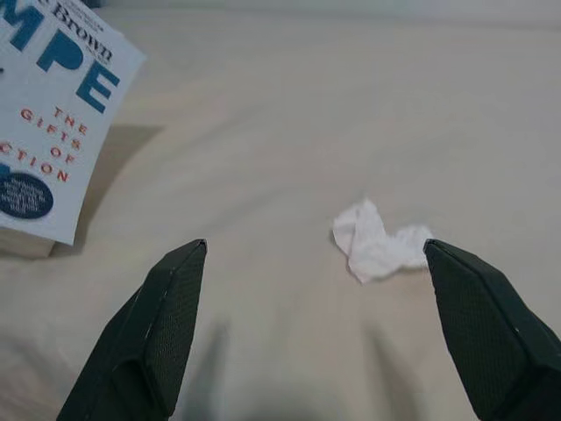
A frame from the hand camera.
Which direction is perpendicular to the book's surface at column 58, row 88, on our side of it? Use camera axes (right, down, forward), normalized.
(0.88, -0.11, -0.47)
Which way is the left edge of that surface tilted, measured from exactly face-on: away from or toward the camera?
Toward.
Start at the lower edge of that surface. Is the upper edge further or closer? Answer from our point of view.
Further.
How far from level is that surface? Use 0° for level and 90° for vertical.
71 degrees.
